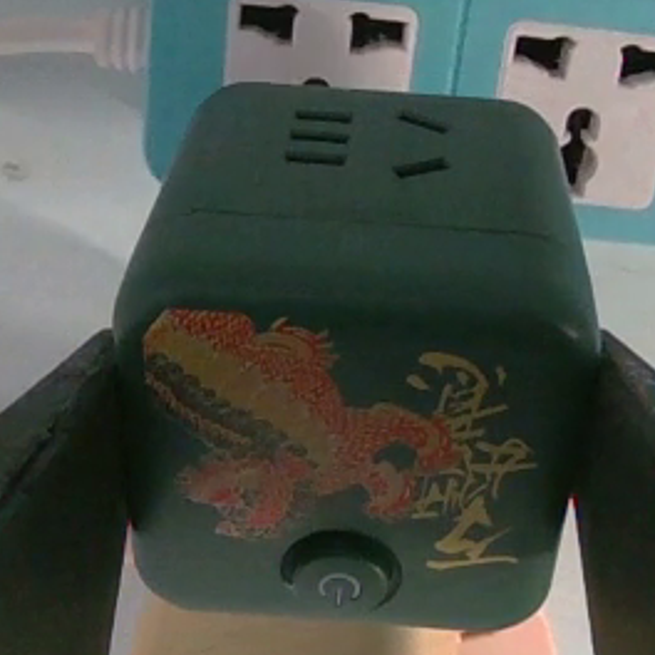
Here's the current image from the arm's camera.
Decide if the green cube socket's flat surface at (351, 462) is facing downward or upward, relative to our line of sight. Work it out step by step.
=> Normal (right, down, forward): [-0.08, 0.56, -0.82]
Result: down
